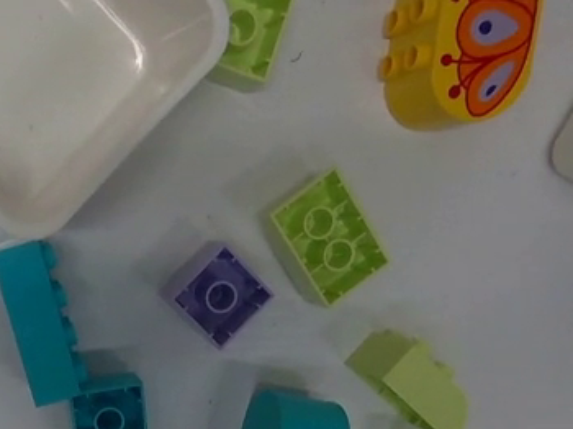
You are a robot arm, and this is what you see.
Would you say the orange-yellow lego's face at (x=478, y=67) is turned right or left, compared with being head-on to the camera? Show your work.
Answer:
Normal (right, down, forward): (0.39, 0.01, -0.92)
Result: right
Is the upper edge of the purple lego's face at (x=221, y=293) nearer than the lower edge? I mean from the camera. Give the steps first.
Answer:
Normal (right, down, forward): (0.30, 0.08, -0.95)
Result: yes
